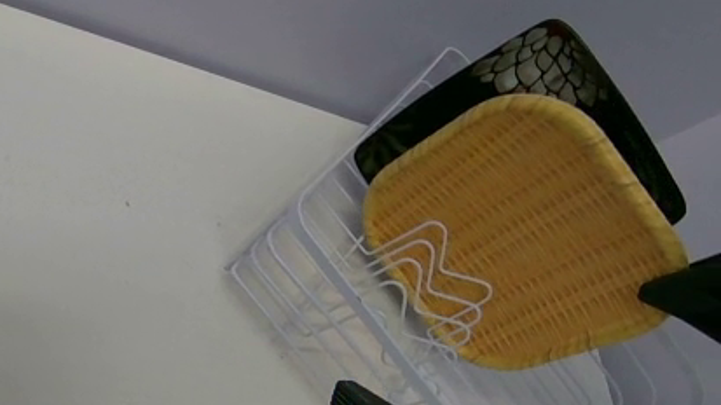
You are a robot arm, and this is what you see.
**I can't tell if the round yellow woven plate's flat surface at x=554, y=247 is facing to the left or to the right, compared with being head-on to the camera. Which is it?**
left

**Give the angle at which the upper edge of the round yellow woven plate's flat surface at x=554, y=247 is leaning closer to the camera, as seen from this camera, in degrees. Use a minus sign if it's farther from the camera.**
18

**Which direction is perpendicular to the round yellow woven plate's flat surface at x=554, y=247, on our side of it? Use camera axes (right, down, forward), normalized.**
x=-0.52, y=0.25, z=-0.82

